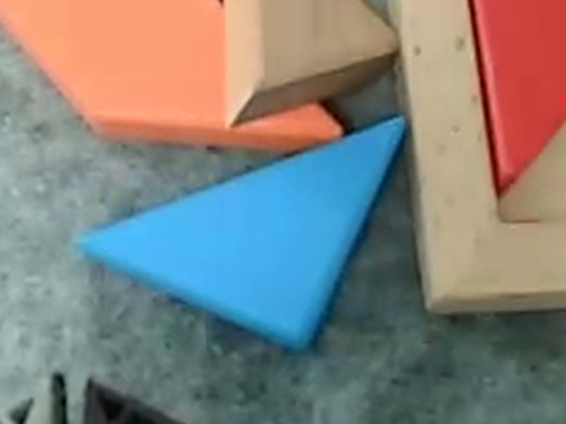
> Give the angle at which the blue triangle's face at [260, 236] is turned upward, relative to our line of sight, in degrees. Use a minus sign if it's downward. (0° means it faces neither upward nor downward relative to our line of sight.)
15
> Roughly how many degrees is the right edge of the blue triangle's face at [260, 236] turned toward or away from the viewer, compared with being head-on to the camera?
2 degrees toward
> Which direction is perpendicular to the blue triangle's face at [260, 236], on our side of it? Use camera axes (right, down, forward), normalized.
x=-0.01, y=-0.28, z=-0.96
